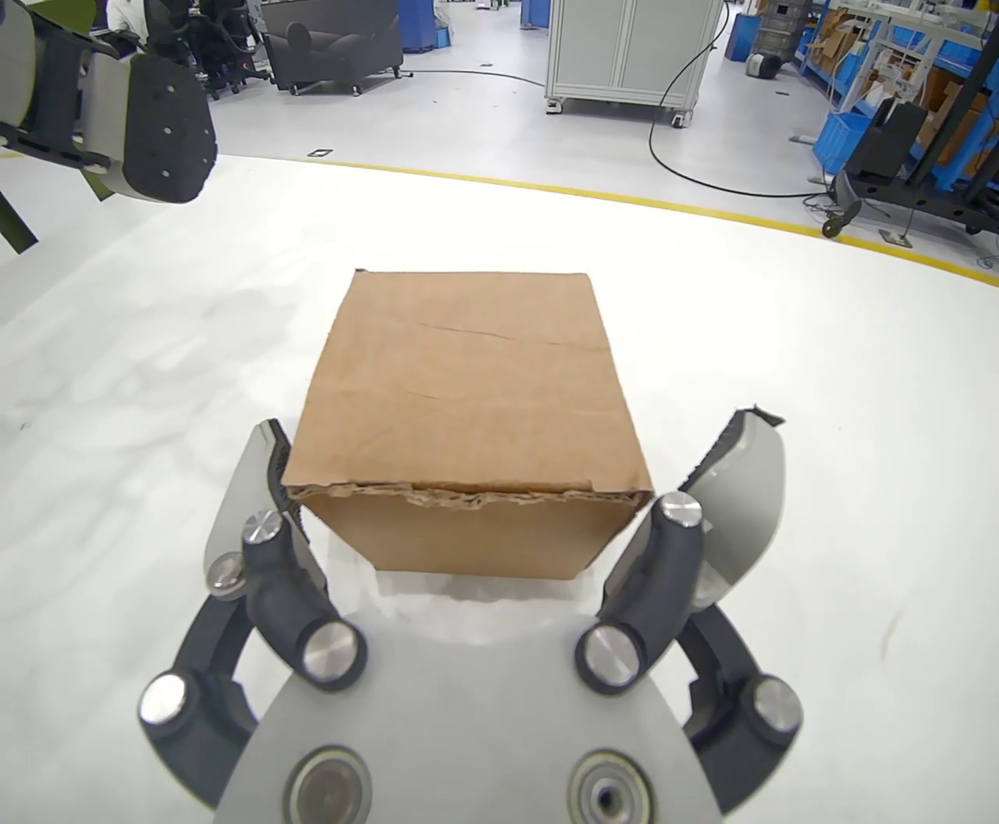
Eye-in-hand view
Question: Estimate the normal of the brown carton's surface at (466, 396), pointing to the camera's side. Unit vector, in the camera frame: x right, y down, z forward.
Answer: [0.01, -0.55, -0.84]

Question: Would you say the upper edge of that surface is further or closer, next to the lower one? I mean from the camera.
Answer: Further

